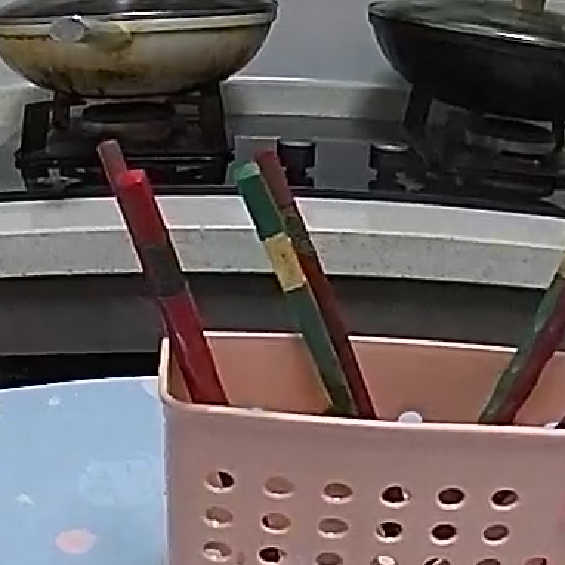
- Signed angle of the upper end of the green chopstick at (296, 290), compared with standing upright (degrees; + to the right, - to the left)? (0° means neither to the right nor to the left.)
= -21
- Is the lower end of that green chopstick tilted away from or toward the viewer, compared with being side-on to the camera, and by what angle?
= Away from the viewer by 39°
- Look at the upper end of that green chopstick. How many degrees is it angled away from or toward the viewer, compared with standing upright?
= Toward the viewer by 21°
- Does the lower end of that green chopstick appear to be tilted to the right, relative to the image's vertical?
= Yes
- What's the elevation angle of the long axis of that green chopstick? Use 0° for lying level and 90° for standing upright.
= 62°
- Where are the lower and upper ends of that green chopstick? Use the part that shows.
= (347, 418) and (242, 163)
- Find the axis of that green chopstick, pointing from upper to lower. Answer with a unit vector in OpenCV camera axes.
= [0.30, 0.74, 0.61]
